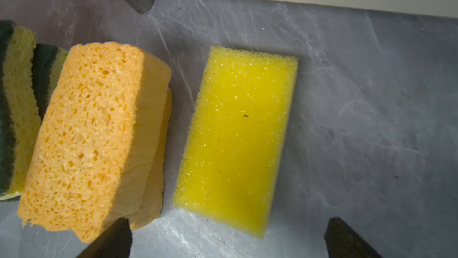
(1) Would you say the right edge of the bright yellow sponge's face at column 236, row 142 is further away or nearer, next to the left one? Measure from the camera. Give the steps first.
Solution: Normal (right, down, forward): x=-0.25, y=-0.08, z=-0.97
Result: Nearer.
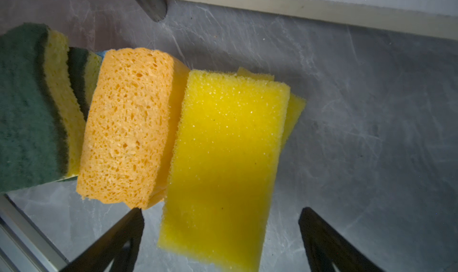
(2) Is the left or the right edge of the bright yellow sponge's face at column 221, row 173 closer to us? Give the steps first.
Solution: Normal (right, down, forward): x=-0.12, y=0.01, z=-0.99
Result: Right.
